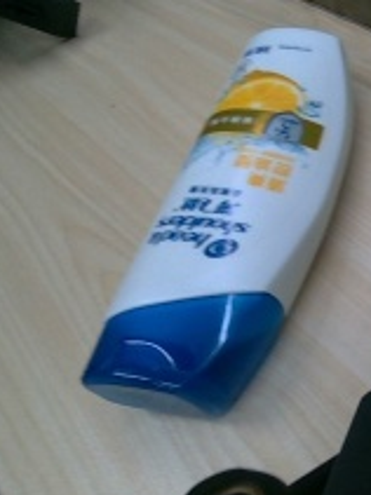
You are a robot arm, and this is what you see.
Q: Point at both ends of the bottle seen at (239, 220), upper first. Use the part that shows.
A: (323, 30) and (156, 414)
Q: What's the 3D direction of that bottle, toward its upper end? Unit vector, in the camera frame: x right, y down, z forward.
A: x=0.38, y=-0.84, z=0.40
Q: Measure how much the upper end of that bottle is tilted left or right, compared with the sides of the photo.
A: Right by 23 degrees.
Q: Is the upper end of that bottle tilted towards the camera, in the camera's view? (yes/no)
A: No.
